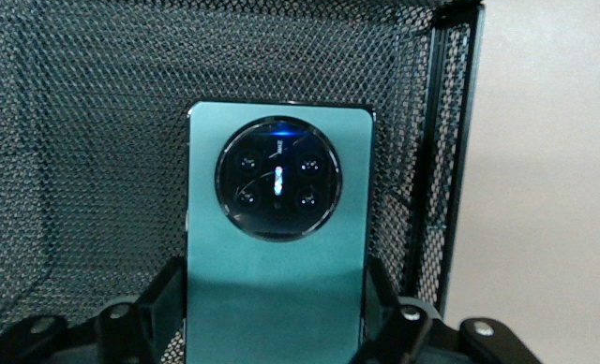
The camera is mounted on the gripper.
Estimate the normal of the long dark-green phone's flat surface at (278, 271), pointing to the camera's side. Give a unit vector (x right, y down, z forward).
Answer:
(0.05, 0.25, -0.97)
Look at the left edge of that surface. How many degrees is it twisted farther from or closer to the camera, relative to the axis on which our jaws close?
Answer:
closer to the camera by 2°
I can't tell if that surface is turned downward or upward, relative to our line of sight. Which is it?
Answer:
downward
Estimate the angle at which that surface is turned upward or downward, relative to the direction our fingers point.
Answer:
downward by 1°
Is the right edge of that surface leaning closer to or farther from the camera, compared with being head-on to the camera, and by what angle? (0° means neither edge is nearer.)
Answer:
0°
